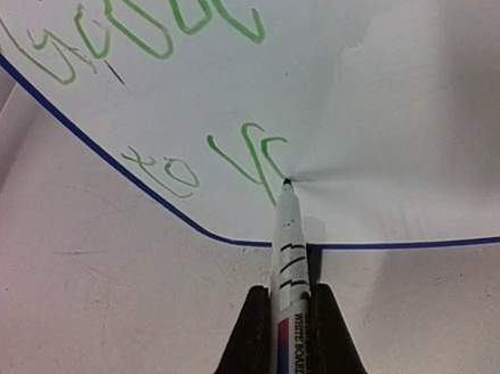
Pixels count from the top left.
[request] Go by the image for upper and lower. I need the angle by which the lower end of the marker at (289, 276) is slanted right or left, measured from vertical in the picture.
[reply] Right by 1°.
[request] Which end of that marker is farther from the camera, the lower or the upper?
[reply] The upper end.
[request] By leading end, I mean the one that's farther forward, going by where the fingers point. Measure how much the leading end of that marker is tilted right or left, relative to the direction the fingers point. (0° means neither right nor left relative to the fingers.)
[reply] Left by 1°.
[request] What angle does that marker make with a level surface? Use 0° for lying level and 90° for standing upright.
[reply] 38°.
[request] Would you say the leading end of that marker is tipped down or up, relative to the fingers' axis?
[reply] Down.
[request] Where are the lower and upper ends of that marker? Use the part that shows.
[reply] (290, 373) and (287, 179)
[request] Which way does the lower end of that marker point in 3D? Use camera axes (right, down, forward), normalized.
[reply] x=-0.08, y=0.51, z=-0.86
